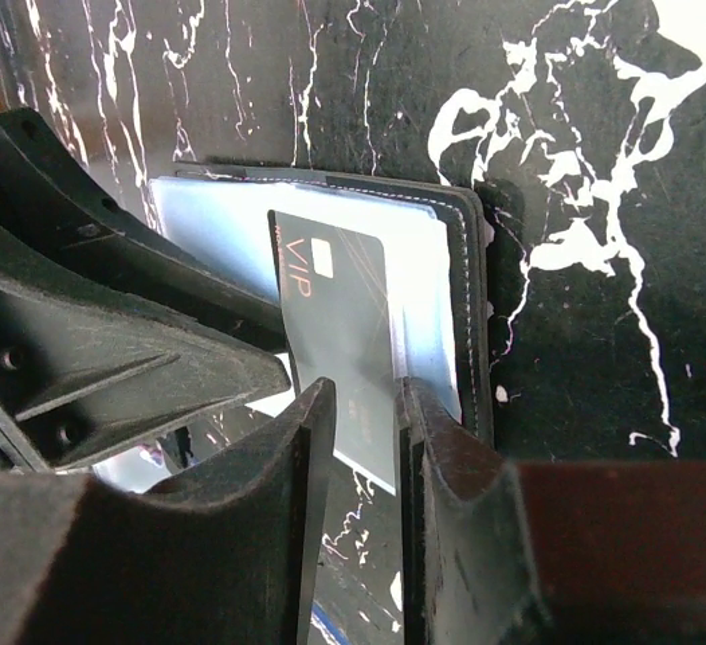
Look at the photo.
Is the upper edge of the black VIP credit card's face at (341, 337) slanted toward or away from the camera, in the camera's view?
toward the camera
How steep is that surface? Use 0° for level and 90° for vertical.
1 degree
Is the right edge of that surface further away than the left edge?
no
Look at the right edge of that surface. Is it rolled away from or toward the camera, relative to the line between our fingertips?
toward the camera
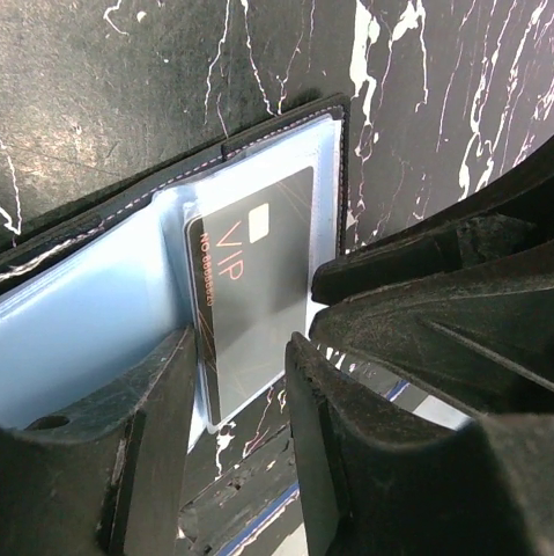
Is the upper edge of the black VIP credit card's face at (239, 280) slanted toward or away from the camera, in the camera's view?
toward the camera
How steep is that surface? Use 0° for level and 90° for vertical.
1 degree
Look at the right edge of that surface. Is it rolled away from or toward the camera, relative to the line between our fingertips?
away from the camera
